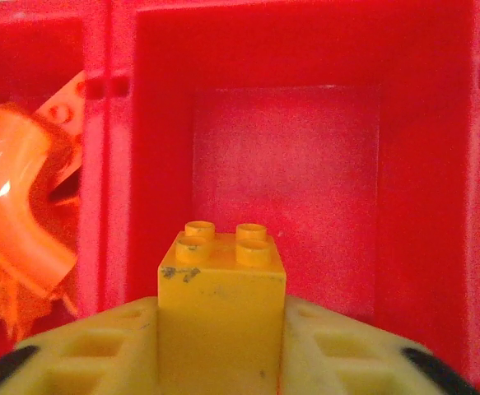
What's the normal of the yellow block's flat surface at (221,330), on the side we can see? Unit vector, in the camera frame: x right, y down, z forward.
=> (0.03, 0.15, -0.99)
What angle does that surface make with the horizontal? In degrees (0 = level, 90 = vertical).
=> 10°
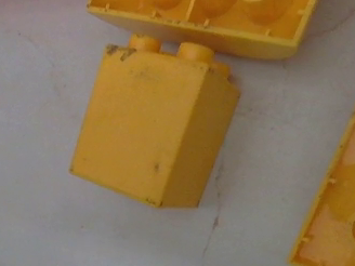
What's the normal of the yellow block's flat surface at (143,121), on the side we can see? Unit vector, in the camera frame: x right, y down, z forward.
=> (-0.36, -0.15, -0.92)
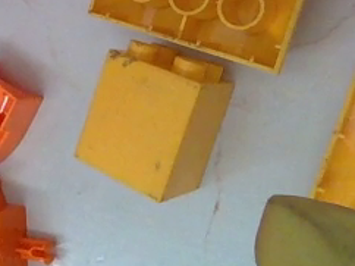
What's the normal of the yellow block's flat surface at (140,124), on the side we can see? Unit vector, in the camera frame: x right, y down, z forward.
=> (-0.38, 0.06, -0.92)
